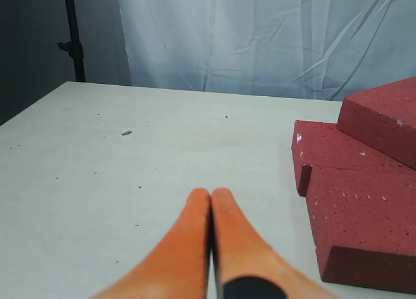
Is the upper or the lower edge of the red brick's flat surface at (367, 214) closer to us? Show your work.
Normal (right, down, forward): (0.02, -0.84, -0.54)
Result: lower
